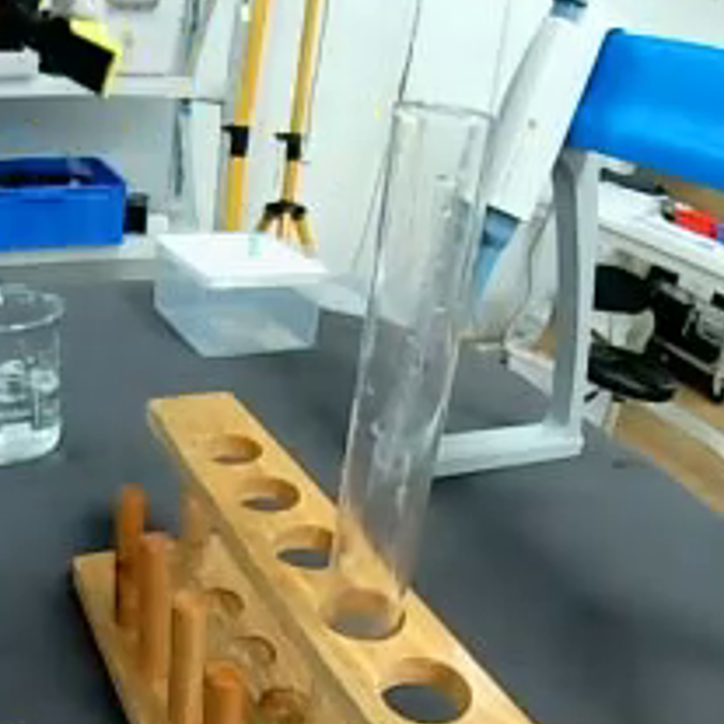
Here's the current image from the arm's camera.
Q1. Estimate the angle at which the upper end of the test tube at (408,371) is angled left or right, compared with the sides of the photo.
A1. right by 9°

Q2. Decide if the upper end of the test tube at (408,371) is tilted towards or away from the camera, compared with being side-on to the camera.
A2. towards the camera

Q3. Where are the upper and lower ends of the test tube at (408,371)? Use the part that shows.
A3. (447,107) and (361,635)

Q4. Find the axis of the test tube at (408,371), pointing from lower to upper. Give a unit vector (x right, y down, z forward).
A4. x=0.13, y=-0.93, z=-0.34

